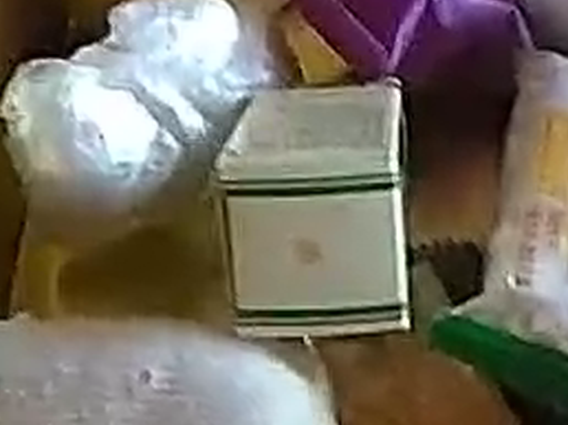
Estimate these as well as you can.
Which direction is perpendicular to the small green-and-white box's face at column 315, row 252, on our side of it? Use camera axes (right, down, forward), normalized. (-0.09, 0.24, -0.97)
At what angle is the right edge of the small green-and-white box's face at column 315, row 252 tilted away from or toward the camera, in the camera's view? toward by 4°
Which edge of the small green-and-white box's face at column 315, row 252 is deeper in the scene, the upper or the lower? lower
